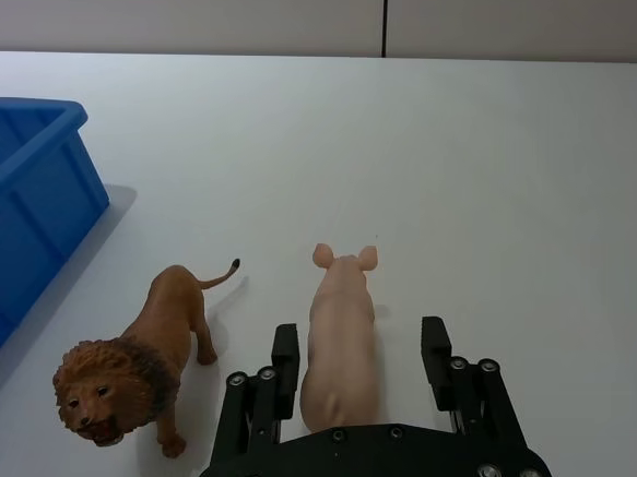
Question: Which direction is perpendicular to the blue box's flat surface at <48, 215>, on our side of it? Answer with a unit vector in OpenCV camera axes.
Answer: (0.99, 0.11, -0.10)

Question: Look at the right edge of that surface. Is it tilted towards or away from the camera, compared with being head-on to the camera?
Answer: Away.

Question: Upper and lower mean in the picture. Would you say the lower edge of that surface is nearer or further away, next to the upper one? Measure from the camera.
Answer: Further away.

